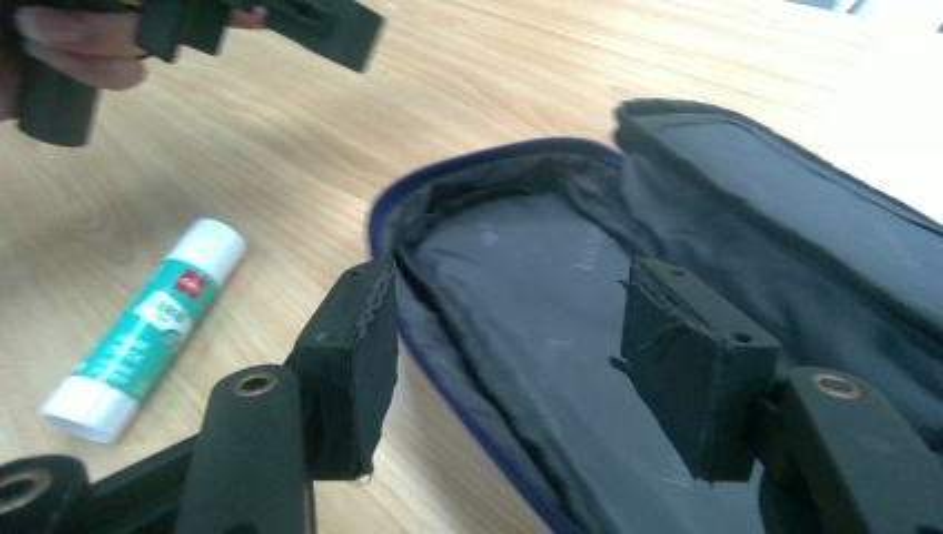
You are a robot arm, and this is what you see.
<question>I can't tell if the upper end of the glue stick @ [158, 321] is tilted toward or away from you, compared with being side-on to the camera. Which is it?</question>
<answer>Away</answer>
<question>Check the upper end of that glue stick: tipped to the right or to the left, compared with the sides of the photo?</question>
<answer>Right</answer>
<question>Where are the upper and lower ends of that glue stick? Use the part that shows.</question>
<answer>[228, 227] and [73, 434]</answer>
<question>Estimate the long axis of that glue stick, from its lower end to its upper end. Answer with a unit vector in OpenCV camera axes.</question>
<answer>(0.21, -0.75, 0.63)</answer>
